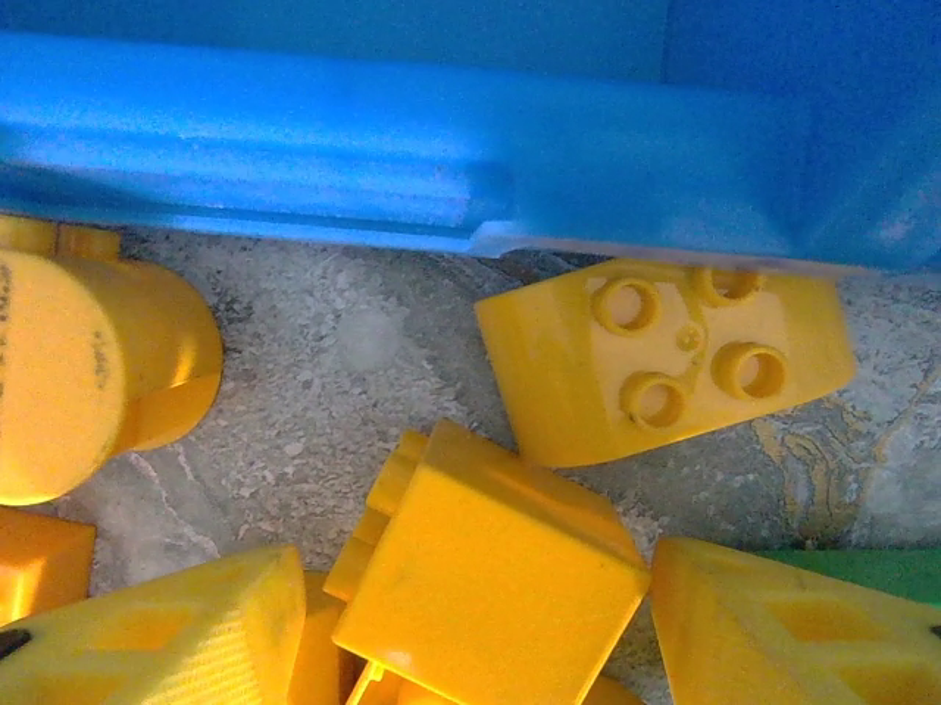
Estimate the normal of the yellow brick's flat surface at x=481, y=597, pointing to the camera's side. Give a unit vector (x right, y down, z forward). (-0.03, 0.10, -0.99)
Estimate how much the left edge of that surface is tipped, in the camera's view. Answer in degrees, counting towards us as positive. -1
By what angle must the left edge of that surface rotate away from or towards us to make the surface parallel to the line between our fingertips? turn it towards us by 1 degree
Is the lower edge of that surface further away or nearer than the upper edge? further away
